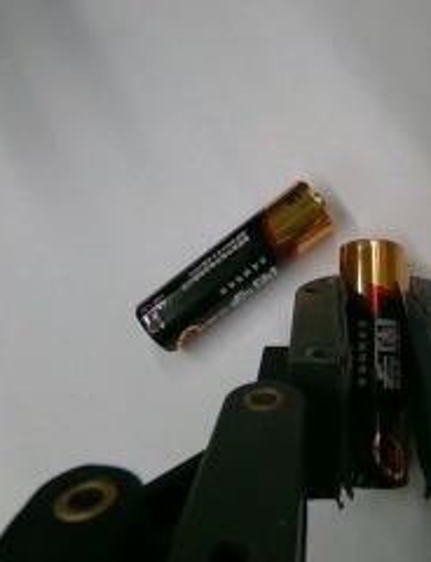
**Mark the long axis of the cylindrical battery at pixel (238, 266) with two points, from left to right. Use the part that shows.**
(149, 334) and (323, 201)

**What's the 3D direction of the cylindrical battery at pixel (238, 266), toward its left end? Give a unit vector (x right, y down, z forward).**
[-0.78, 0.61, 0.14]

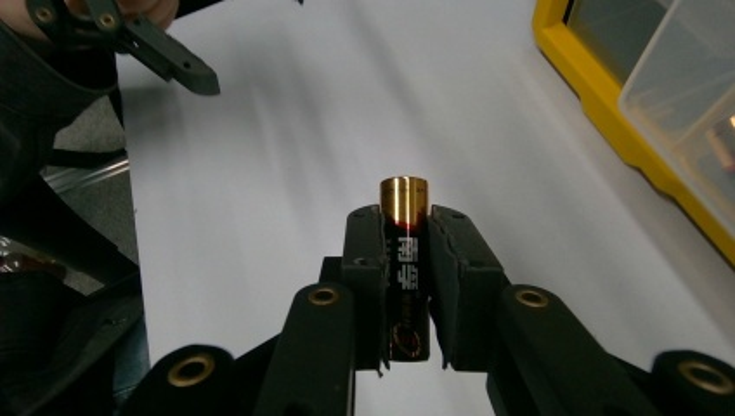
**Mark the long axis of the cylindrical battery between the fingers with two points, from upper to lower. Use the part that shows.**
(403, 177) and (411, 361)

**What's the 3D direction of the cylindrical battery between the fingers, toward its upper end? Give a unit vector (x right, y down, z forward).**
[-0.01, -0.94, 0.34]

